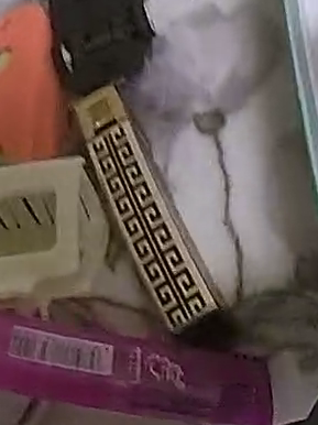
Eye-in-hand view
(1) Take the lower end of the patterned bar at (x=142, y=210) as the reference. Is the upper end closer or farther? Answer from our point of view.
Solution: Farther
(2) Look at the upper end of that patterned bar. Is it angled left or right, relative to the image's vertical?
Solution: Left
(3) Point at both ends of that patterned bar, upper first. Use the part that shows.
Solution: (x=93, y=92) and (x=200, y=323)
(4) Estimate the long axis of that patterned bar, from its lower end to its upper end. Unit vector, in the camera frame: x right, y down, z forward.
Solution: x=-0.39, y=-0.76, z=0.52
